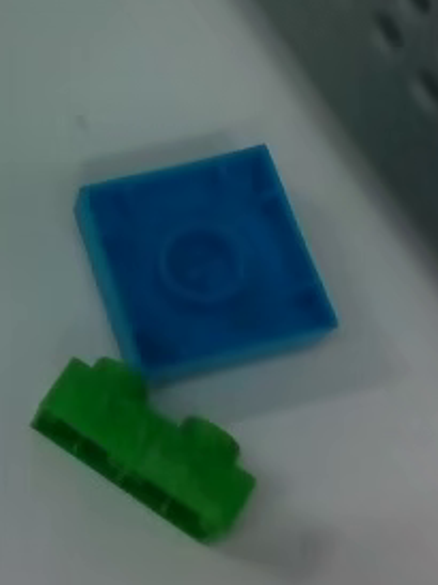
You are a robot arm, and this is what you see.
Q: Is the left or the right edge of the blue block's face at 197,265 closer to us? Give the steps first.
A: Normal (right, down, forward): [0.23, -0.29, -0.93]
Result: left
